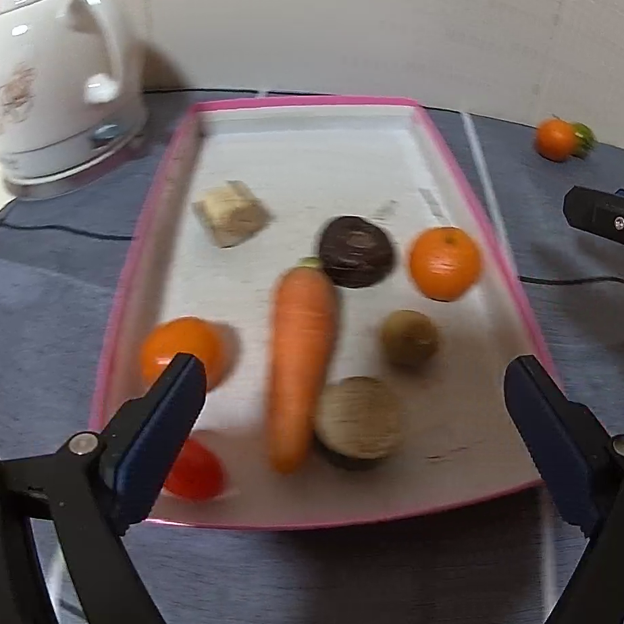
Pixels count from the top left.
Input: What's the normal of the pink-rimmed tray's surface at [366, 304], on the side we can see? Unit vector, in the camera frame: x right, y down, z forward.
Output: x=-0.01, y=-0.58, z=-0.81
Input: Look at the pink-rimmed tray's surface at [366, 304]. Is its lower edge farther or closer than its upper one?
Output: Closer.
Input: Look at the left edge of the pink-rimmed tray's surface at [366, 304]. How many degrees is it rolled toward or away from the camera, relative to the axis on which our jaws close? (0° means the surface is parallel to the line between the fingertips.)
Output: Toward the camera by 3°.
